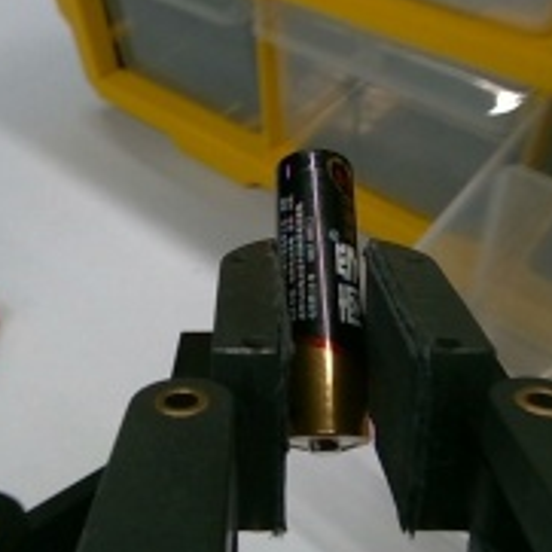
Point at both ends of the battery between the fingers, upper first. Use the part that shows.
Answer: column 311, row 150 and column 331, row 450
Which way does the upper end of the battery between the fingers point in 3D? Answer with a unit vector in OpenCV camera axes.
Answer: (-0.03, -0.91, 0.42)
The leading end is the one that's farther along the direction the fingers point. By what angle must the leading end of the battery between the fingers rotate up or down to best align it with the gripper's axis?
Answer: turn it 45 degrees down
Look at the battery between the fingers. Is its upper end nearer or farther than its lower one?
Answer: farther
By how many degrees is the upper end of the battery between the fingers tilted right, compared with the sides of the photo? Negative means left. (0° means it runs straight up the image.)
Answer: -4
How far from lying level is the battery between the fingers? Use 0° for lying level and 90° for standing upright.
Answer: 15 degrees
